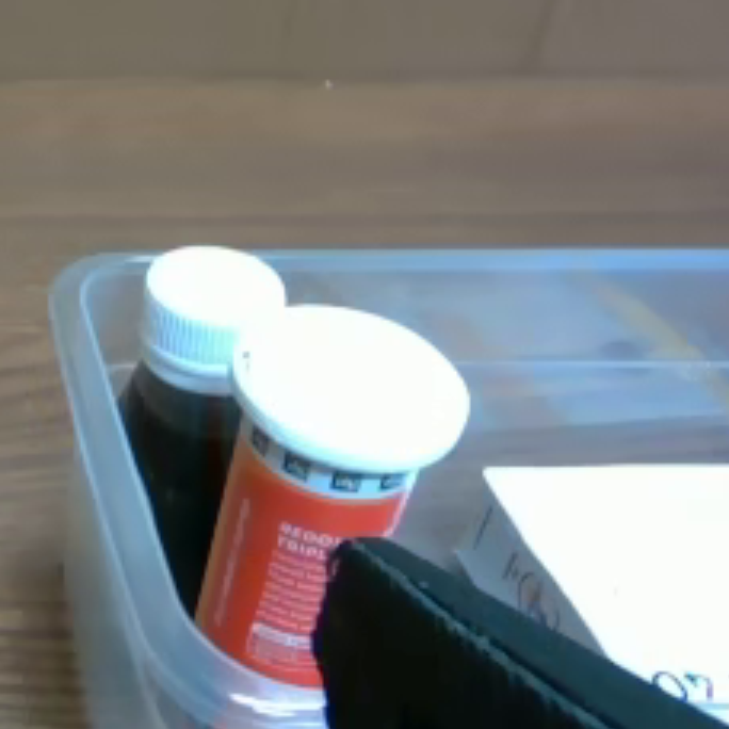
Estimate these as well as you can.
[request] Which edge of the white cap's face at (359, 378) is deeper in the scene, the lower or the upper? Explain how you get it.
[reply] Normal (right, down, forward): [0.18, -0.74, -0.64]
Result: The upper edge.
